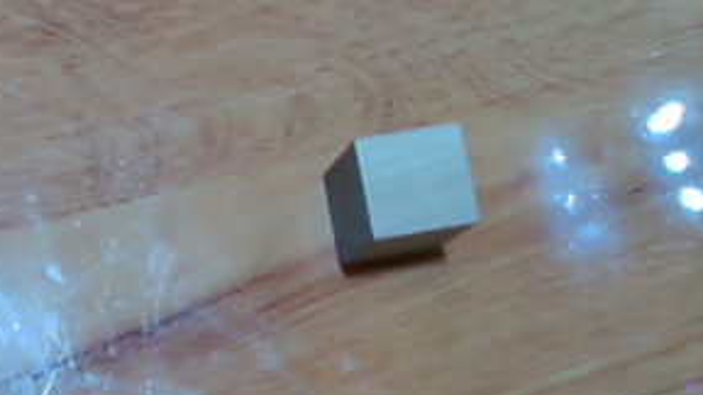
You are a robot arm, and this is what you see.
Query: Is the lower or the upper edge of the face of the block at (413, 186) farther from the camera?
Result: Upper.
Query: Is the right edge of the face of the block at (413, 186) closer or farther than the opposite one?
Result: Farther.
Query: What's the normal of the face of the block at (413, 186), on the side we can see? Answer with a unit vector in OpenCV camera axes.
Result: x=0.29, y=-0.27, z=-0.92
